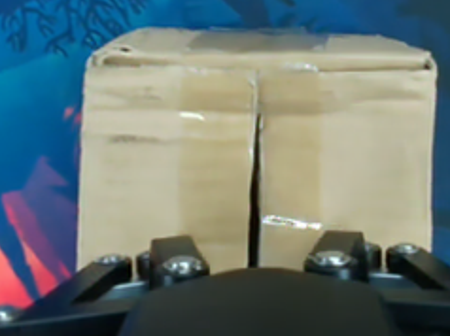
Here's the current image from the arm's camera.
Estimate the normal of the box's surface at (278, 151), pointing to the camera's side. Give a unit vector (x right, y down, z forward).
[-0.05, 0.21, -0.98]
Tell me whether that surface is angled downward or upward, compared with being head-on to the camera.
downward
